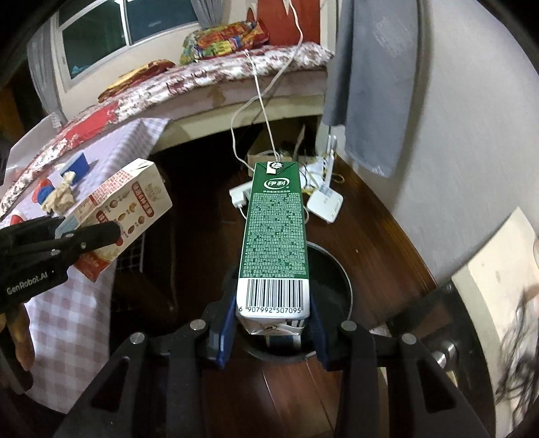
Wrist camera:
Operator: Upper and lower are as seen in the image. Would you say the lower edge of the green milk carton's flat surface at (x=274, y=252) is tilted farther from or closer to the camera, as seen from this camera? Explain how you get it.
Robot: Normal (right, down, forward): x=-0.03, y=-0.66, z=-0.75
Result: Closer.
